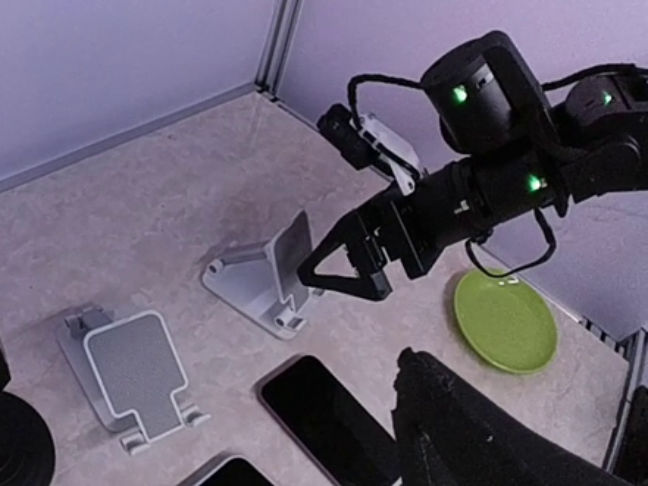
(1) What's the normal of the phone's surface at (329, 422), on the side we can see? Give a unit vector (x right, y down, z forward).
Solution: x=0.31, y=-0.64, z=-0.70
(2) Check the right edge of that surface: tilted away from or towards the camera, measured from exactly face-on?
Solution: away from the camera
